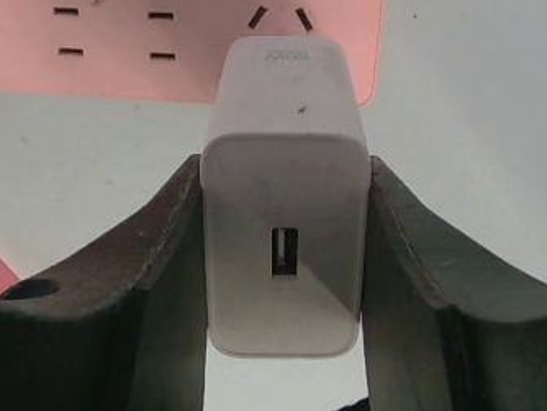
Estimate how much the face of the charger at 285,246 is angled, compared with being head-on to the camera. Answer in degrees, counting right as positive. 0
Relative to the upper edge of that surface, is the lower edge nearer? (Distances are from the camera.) No.
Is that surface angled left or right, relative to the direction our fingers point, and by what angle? 1 deg right.
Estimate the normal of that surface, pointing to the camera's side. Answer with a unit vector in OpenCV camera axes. (-0.02, 0.47, -0.88)
